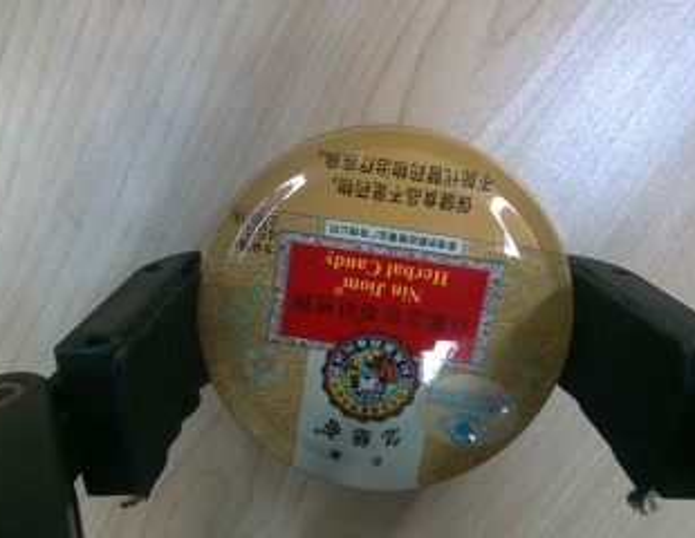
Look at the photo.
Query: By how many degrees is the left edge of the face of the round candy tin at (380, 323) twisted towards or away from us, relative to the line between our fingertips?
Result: 4 degrees away
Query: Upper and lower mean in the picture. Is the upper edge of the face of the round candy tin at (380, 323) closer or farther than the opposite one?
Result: closer
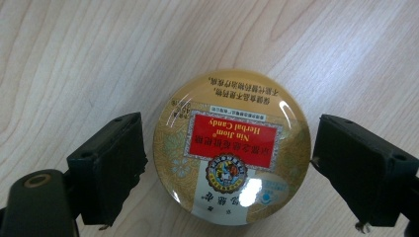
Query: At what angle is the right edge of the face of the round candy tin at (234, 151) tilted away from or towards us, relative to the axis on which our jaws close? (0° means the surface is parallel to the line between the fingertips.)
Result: 1 degree towards
